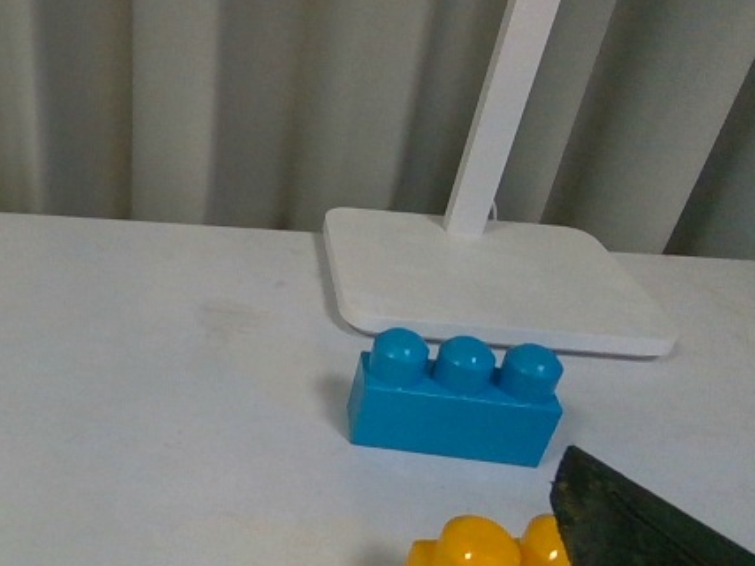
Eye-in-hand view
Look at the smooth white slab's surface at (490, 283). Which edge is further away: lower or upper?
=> The upper edge
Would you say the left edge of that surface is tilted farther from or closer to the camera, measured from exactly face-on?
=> Closer to the camera
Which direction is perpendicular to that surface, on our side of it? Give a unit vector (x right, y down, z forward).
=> (0.21, -0.86, -0.47)
